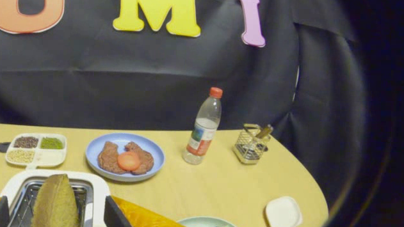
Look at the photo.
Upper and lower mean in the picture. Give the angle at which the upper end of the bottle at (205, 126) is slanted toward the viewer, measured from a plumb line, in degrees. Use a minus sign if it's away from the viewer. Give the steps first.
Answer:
Ends: upper (216, 87); lower (190, 164)
Axis, lower to upper (right, down, forward): (0.26, -0.94, -0.22)
Up: (0.25, -0.90, -0.35)
Result: -8
